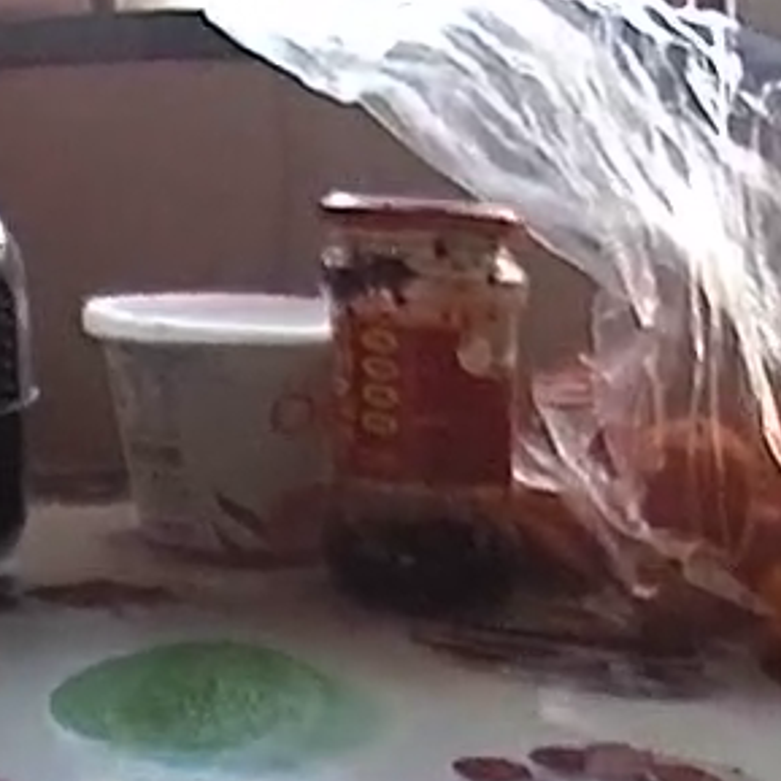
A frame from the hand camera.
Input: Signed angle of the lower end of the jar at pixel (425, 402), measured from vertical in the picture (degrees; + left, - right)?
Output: 2
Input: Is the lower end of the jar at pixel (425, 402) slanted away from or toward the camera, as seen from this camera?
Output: away from the camera
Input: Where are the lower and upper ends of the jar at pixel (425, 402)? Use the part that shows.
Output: (414, 608) and (431, 198)
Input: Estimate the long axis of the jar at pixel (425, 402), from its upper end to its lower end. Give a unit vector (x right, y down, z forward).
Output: (-0.07, 0.99, 0.13)
